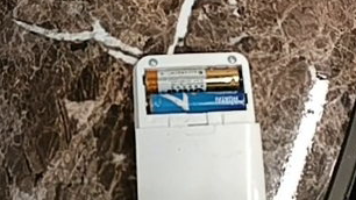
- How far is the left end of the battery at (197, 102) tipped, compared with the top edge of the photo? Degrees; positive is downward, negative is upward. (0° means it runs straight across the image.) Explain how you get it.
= Ends: left (149, 104); right (246, 100)
Result: 2
